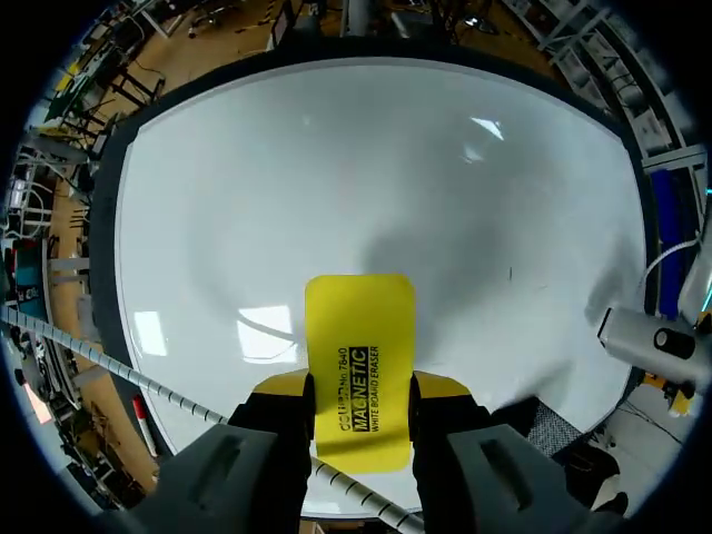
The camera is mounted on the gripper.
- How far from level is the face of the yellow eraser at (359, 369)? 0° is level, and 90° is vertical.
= 9 degrees
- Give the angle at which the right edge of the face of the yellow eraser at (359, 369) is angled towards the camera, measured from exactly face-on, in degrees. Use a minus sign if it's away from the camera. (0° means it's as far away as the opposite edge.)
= 2
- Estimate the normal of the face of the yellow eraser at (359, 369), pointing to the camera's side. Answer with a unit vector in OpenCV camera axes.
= (-0.06, -0.13, -0.99)
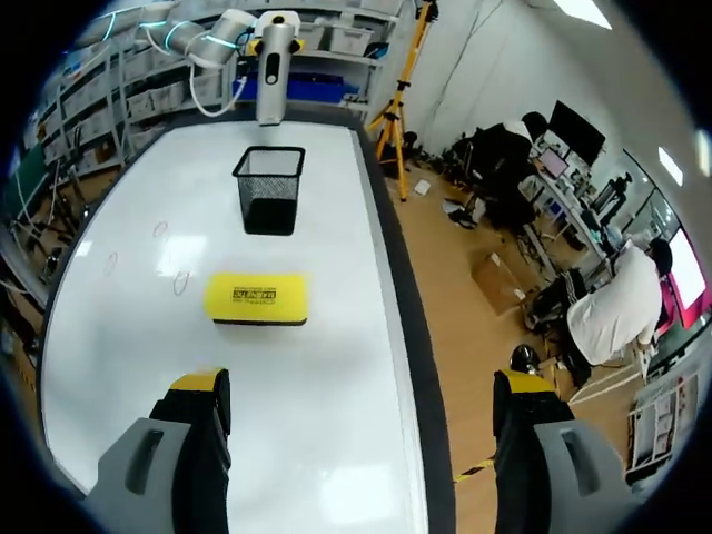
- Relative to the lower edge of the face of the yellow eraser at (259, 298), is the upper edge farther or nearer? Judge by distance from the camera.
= farther
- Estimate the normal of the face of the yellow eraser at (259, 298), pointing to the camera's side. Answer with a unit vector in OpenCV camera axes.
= (0.19, -0.54, -0.82)
